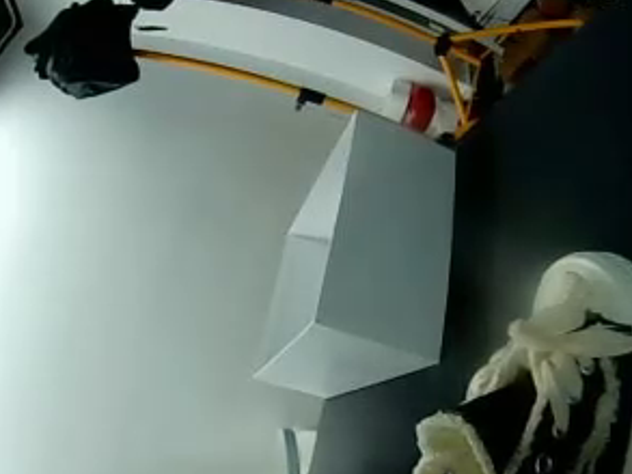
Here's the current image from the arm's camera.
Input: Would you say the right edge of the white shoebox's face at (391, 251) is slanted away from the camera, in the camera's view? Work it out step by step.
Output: Normal (right, down, forward): (0.32, -0.41, -0.85)
Result: yes
